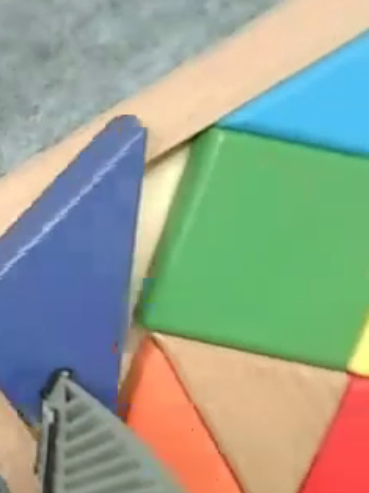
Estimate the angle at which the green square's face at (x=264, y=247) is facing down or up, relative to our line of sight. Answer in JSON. {"direction": "down", "degrees": 13}
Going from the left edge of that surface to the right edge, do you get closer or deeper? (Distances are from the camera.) Deeper
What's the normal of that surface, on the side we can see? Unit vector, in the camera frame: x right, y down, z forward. x=0.31, y=0.20, z=-0.93
